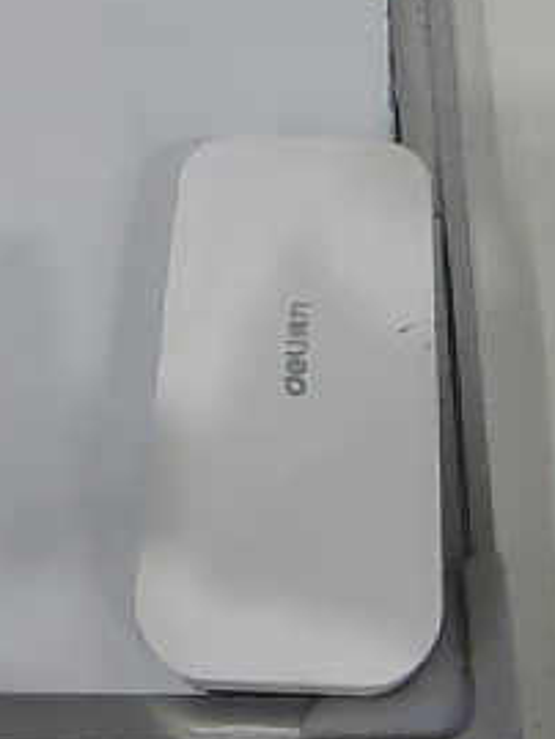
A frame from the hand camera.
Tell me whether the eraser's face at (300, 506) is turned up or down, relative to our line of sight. up
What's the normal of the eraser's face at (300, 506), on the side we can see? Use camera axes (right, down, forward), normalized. x=0.00, y=-0.37, z=-0.93
